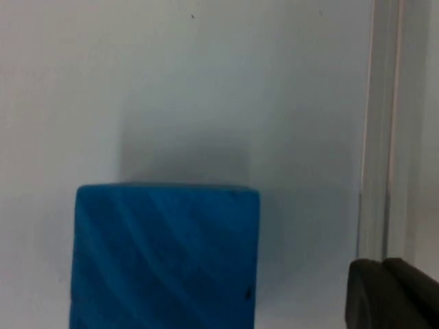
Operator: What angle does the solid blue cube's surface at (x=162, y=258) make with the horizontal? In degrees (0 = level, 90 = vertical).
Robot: 1 degree
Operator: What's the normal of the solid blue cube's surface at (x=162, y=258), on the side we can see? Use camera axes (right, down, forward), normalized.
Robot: x=0.00, y=-0.05, z=-1.00
